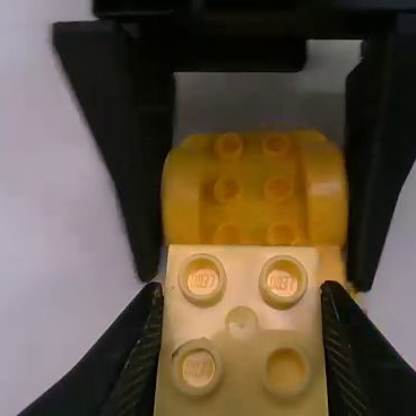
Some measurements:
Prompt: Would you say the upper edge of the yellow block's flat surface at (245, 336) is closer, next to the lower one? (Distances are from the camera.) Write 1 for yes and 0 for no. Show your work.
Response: Normal (right, down, forward): [-0.04, -0.42, -0.91]
Result: 0

